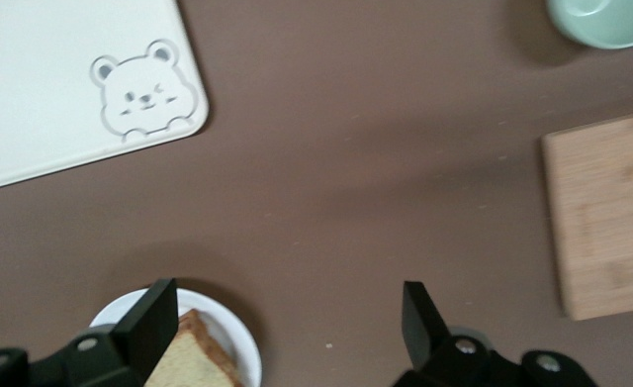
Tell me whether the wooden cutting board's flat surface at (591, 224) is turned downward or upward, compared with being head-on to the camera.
Downward

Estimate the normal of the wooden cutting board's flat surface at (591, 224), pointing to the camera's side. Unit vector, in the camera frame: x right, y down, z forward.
x=-0.04, y=0.31, z=-0.95

